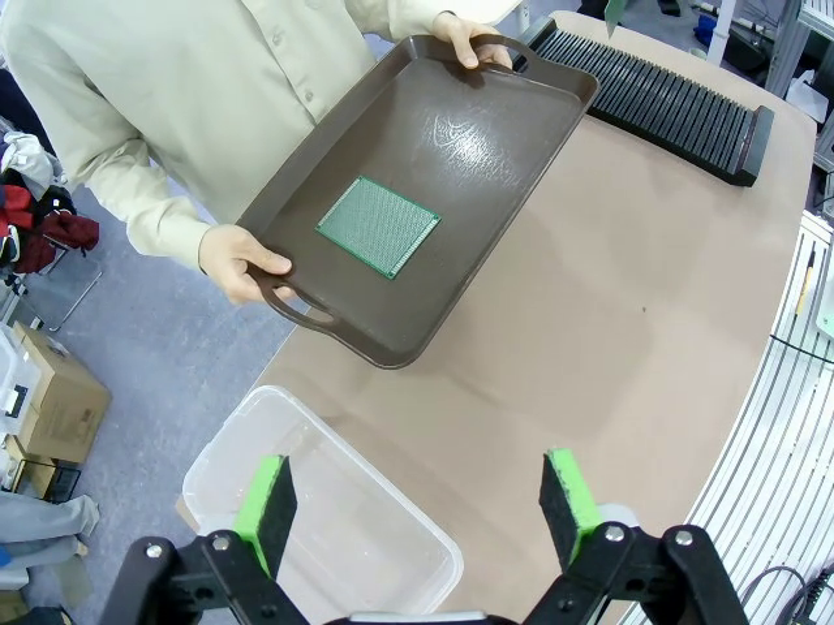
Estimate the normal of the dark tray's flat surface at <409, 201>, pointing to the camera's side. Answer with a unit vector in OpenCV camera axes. [-0.27, -0.35, -0.90]
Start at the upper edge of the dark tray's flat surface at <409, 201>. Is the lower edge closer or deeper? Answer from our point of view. closer
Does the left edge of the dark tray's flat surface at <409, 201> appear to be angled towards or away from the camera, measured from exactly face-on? away
